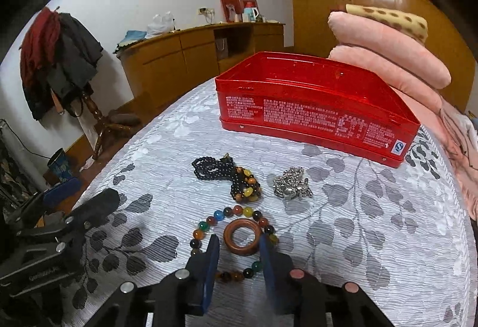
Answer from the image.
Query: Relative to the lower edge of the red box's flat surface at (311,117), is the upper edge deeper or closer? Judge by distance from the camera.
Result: closer
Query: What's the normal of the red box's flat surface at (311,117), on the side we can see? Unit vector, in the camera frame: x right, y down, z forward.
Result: x=-0.34, y=0.66, z=-0.67
